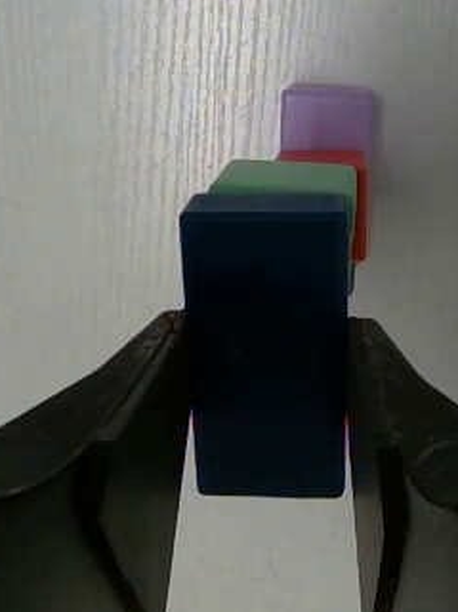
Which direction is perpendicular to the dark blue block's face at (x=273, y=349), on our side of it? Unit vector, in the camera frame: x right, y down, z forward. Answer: x=-0.12, y=0.39, z=-0.91
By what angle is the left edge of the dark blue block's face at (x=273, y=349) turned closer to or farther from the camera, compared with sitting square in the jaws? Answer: Farther from the camera by 2 deg.
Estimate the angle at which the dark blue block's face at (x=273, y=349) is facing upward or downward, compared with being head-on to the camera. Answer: Downward by 26 deg.
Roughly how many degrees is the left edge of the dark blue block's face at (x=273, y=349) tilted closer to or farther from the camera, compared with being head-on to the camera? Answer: Farther from the camera by 4 deg.
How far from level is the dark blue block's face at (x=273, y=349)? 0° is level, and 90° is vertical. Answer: 3 deg.
